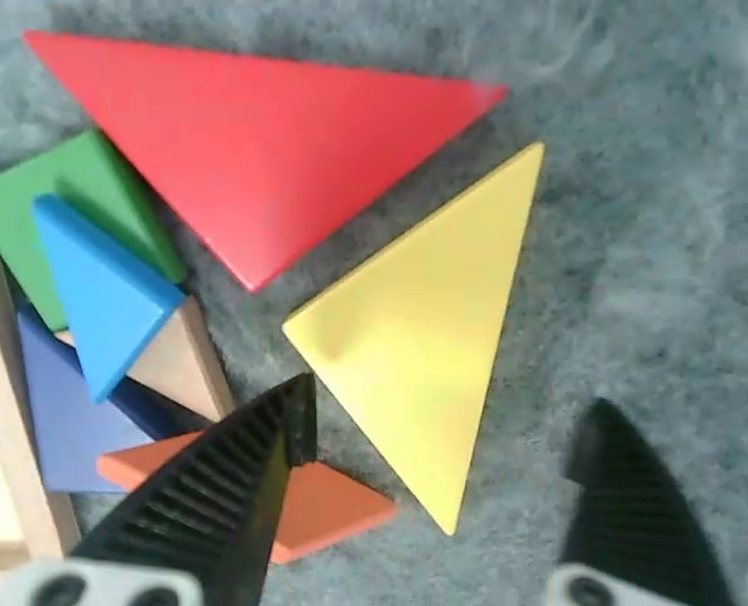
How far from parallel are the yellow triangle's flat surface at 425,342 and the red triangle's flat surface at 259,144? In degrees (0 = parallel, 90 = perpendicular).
3 degrees.
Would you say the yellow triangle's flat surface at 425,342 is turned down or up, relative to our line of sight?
Down.
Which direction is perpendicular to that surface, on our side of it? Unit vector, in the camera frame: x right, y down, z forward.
x=-0.05, y=0.31, z=-0.95
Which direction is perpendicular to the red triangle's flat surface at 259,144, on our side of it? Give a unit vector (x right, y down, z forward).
x=-0.01, y=0.33, z=-0.94
